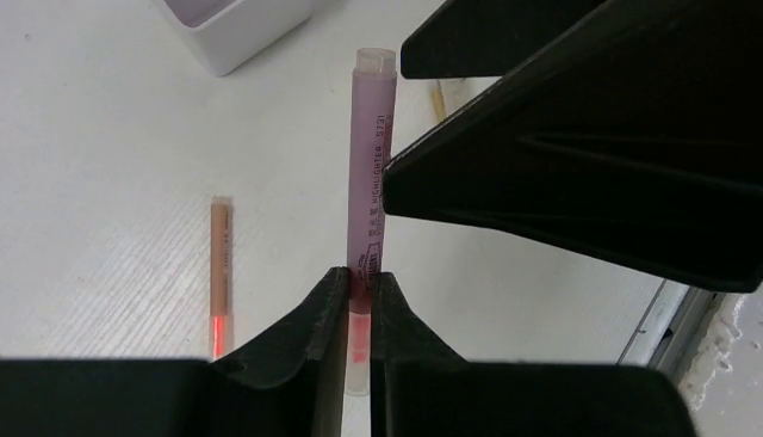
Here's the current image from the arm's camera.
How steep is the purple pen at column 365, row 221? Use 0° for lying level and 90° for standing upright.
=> 34°
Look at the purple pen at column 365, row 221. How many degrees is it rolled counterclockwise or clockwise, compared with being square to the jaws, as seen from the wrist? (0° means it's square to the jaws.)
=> clockwise by 4°
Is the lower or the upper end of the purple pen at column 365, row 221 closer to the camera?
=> upper
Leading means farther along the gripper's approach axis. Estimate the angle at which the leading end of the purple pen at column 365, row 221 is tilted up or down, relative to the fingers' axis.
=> up by 69°
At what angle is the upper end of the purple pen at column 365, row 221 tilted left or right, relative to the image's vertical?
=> right by 3°
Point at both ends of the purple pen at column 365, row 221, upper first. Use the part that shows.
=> column 375, row 48 and column 355, row 393
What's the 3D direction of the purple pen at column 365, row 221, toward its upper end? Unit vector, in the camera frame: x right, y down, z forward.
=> (0.07, -0.88, -0.47)
